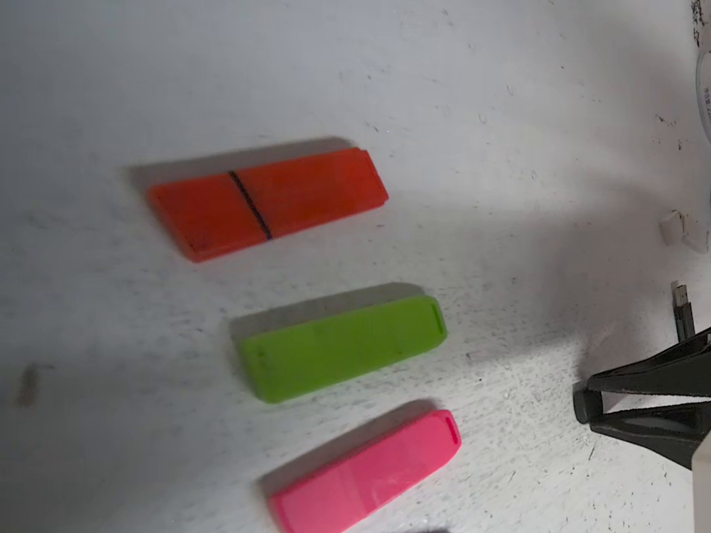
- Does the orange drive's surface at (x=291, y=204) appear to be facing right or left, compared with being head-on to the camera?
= Right.
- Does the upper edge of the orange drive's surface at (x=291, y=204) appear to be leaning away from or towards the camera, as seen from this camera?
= Away from the camera.
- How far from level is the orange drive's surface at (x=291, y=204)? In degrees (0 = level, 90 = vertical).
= 1°.
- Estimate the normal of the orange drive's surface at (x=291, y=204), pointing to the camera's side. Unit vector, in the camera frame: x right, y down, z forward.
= (0.43, -0.15, -0.89)
